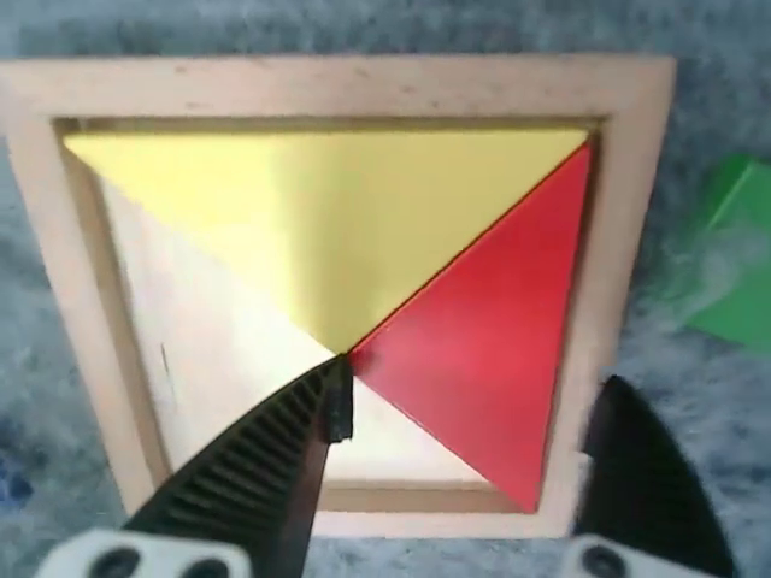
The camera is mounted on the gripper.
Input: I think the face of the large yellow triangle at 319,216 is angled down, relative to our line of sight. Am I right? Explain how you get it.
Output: Normal (right, down, forward): (-0.07, 0.47, -0.88)
Result: Yes.
